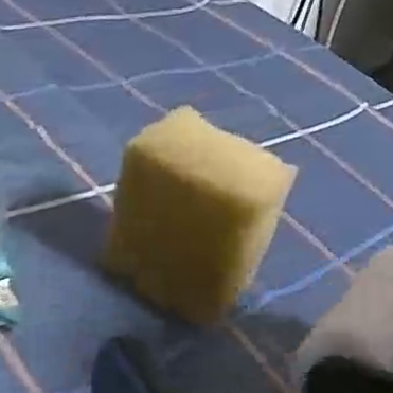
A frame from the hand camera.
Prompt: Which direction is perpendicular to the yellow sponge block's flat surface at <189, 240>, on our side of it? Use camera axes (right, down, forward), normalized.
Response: x=-0.32, y=0.48, z=-0.82

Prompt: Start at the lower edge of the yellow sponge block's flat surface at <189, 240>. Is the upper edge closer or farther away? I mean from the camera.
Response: closer

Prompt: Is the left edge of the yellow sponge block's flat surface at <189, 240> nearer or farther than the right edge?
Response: farther

